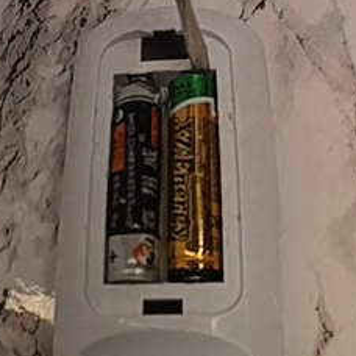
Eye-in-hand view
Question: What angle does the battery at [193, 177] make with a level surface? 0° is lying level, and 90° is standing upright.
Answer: 1°

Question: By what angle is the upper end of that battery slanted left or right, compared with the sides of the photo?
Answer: 0°

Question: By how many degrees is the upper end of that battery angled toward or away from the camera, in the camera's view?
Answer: 25° away

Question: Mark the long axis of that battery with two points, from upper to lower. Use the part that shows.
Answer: [192, 73] and [194, 281]

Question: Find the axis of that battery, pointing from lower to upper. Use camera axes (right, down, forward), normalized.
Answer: (0.01, -0.91, 0.41)

